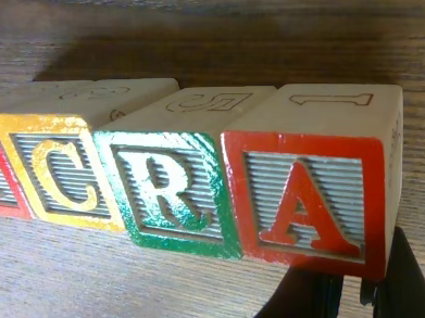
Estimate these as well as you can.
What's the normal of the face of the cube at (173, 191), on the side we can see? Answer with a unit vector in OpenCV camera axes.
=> x=-0.53, y=0.44, z=-0.72
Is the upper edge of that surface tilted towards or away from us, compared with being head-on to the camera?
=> towards us
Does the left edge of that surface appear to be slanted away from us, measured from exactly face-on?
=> yes
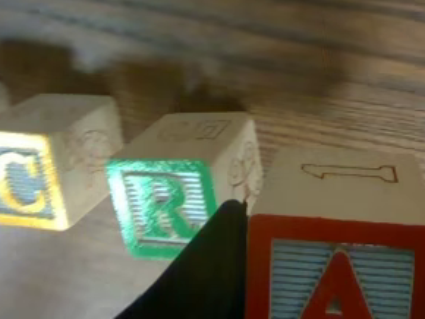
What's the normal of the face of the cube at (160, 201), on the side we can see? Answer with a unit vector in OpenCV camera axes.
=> x=-0.39, y=0.44, z=-0.81
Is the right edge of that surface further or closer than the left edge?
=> closer
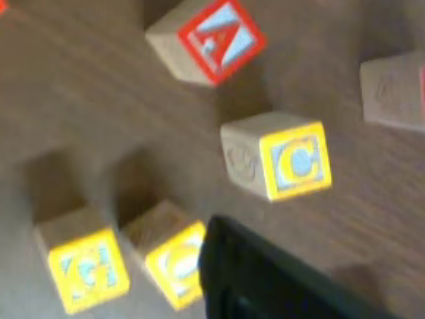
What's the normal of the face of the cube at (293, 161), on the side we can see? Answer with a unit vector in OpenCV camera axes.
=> x=0.50, y=0.23, z=-0.84
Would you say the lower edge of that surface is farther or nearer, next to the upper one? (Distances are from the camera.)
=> farther
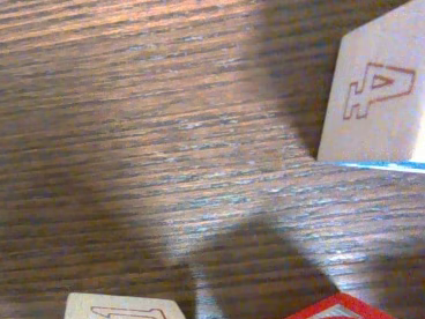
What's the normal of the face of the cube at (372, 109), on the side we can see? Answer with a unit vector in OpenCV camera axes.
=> x=-0.94, y=-0.09, z=-0.34
